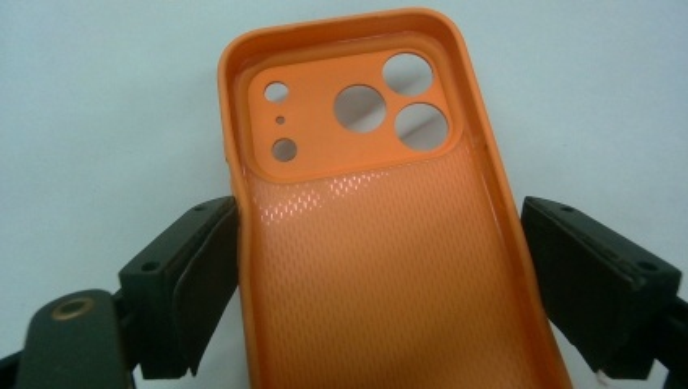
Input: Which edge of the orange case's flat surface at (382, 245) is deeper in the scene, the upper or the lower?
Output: upper
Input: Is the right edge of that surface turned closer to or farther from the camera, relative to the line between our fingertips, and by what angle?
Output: 1° closer
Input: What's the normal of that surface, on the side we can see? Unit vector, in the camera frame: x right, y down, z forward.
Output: [-0.02, -0.28, -0.96]
